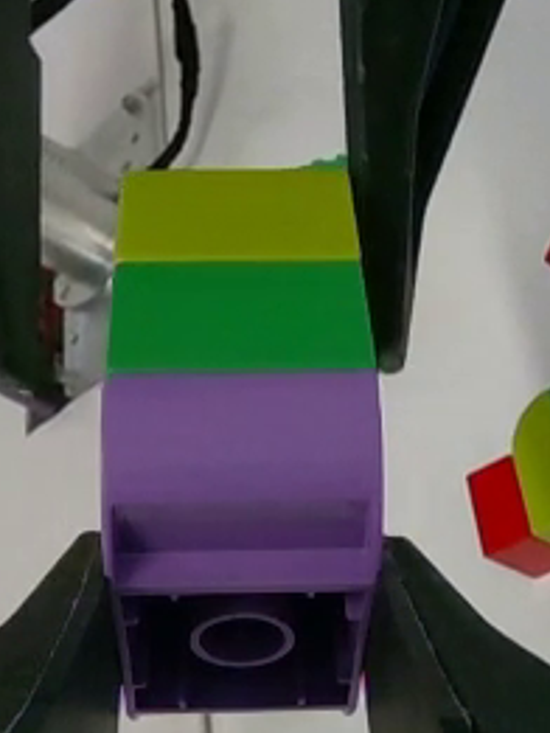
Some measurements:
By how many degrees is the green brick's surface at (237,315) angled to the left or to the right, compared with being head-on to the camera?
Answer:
0 deg
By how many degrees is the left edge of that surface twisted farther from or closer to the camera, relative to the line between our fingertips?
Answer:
closer by 1 deg
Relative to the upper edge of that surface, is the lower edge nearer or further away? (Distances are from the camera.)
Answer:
nearer
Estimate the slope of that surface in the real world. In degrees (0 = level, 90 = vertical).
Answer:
45 deg
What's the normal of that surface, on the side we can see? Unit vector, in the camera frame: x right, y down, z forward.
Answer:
x=0.02, y=-0.64, z=-0.77
